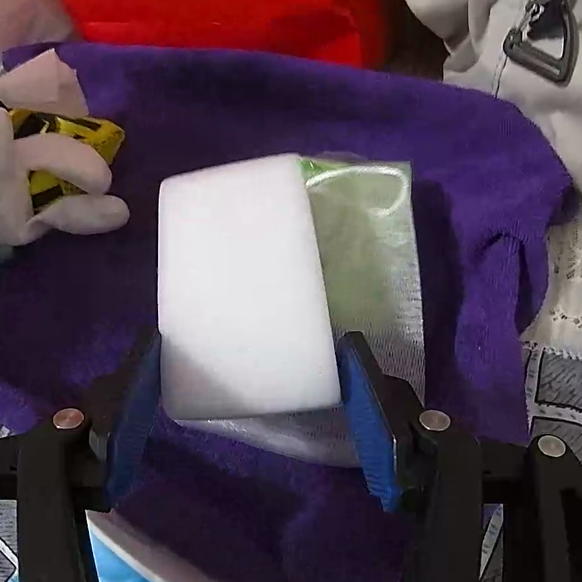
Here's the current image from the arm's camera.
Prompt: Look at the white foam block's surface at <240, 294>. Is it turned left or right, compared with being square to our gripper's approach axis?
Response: Left.

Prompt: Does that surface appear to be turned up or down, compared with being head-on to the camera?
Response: Up.

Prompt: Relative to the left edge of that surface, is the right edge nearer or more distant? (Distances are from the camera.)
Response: Nearer.

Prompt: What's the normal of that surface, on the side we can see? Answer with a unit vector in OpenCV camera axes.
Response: x=-0.16, y=-0.23, z=-0.96

